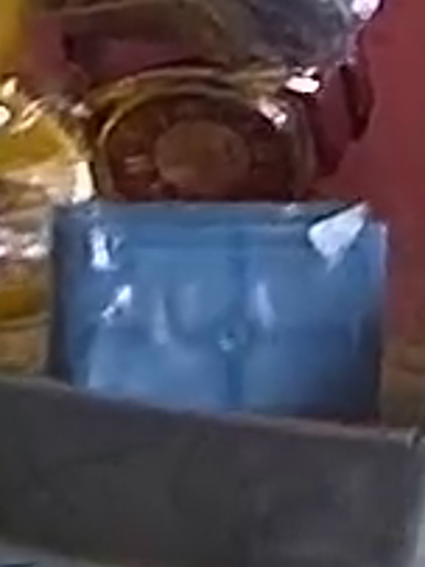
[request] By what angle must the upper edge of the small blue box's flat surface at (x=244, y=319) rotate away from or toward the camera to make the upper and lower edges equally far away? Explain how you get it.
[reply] Normal (right, down, forward): (0.20, 0.04, -0.98)
Result: turn it away from the camera by 4°
